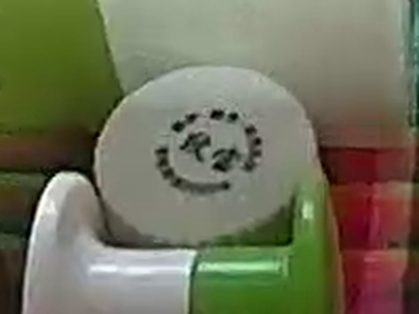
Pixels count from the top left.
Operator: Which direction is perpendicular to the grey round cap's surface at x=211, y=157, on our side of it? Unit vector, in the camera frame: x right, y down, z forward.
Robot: (-0.16, -0.58, -0.80)
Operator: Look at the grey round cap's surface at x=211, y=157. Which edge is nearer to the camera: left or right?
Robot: right
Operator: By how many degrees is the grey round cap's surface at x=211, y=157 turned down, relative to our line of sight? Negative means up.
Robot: -36
